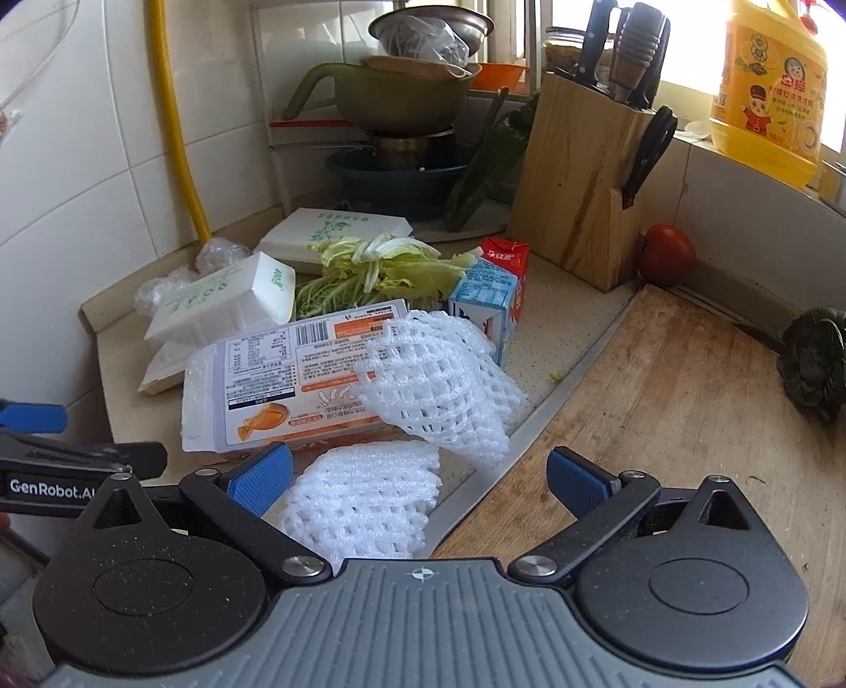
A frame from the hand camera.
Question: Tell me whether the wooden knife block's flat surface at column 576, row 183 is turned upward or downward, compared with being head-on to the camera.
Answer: down

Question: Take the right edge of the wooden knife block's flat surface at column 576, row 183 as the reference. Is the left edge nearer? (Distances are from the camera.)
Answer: no

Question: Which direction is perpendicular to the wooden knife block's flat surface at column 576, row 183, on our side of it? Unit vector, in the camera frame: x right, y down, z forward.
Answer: x=-0.82, y=0.39, z=-0.41

